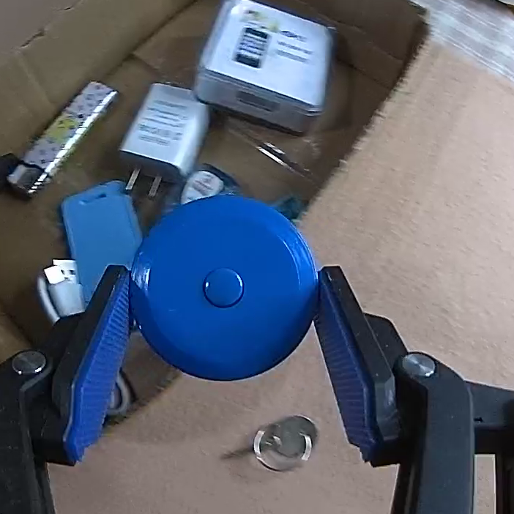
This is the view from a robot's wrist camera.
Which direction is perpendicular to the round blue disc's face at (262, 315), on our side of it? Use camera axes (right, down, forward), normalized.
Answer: (0.04, -0.04, -1.00)
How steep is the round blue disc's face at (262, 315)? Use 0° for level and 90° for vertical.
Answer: 14 degrees
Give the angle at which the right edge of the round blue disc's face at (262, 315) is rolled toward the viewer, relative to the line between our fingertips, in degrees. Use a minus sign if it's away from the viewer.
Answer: 2
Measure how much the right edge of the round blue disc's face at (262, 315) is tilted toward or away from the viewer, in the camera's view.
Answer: away by 3 degrees
